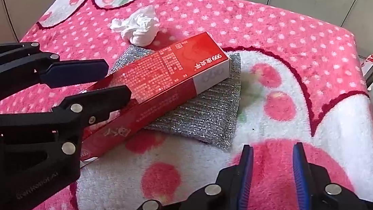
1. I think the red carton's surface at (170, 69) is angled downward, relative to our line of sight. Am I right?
No.
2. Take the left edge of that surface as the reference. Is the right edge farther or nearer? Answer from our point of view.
Nearer.
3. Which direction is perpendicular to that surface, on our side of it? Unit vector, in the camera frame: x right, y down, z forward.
[-0.10, -0.49, -0.87]
